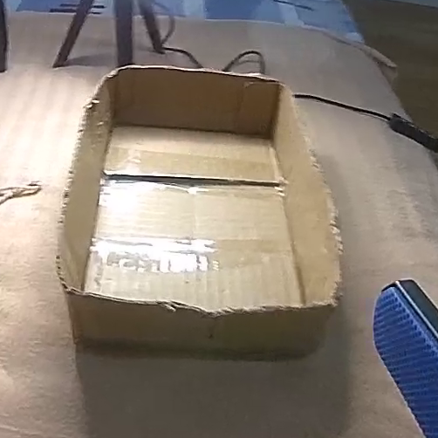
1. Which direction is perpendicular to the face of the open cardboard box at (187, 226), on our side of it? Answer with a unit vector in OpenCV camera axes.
x=0.12, y=-0.71, z=-0.70
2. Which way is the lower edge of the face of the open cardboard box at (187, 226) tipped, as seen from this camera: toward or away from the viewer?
toward the viewer
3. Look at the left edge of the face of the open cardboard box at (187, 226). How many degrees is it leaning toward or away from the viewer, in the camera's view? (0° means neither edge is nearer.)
7 degrees toward the viewer
